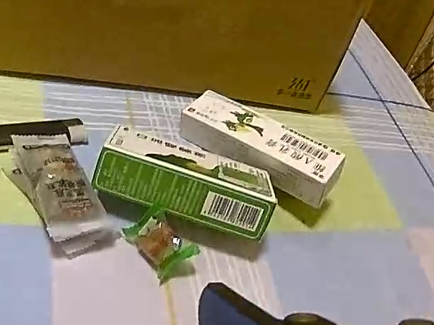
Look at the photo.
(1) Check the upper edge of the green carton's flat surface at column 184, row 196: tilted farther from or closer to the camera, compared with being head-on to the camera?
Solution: closer
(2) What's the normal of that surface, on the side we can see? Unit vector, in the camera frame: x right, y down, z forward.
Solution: x=0.06, y=0.23, z=-0.97
